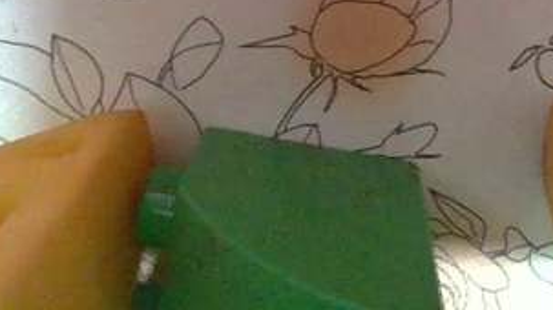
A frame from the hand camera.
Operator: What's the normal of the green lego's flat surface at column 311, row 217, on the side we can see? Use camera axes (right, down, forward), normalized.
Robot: x=0.12, y=-0.89, z=-0.44
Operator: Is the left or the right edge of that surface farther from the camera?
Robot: right
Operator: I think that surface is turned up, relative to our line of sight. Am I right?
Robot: yes
